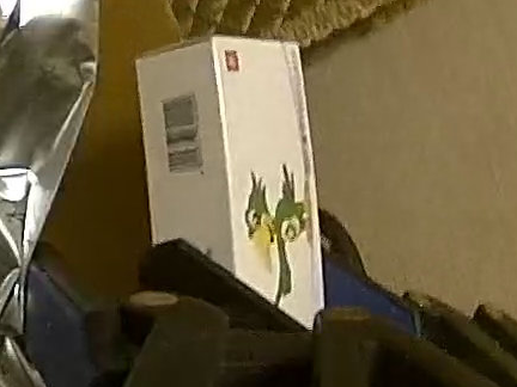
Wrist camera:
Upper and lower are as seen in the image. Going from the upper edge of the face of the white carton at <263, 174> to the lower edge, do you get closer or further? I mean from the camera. Closer
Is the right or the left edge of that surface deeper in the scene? Right
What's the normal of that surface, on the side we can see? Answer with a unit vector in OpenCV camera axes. [0.80, -0.08, -0.59]
